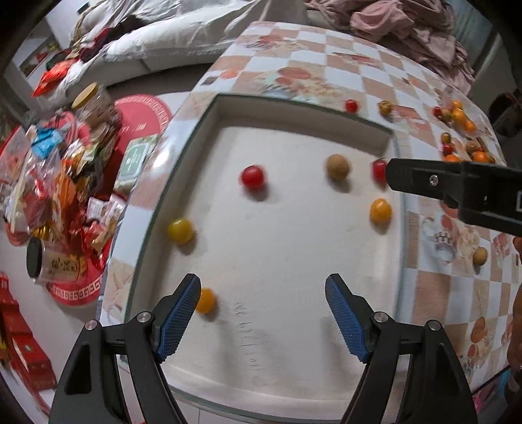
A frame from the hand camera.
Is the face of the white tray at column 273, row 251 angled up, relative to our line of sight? yes
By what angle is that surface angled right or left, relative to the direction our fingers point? 2° left
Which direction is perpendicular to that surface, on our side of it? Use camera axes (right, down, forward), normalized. (-0.03, -0.36, -0.93)
